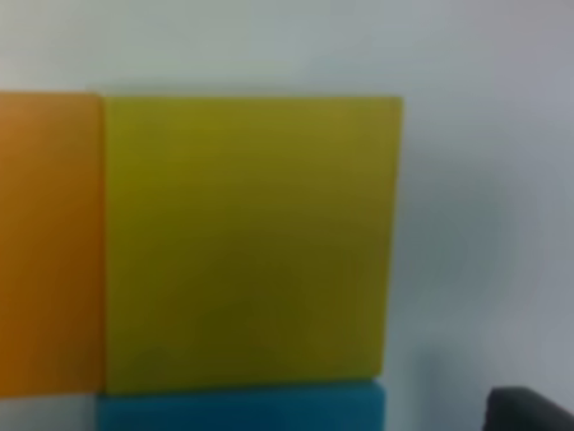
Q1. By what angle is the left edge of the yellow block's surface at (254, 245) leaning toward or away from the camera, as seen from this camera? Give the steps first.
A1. Normal (right, down, forward): x=0.33, y=0.12, z=-0.94
Result: 17 deg toward.

